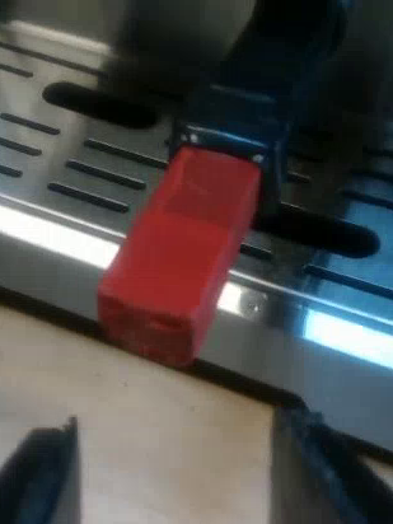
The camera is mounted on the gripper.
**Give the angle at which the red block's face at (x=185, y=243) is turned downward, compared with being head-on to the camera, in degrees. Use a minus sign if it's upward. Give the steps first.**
Normal (right, down, forward): [0.05, -0.69, -0.72]
Result: -45

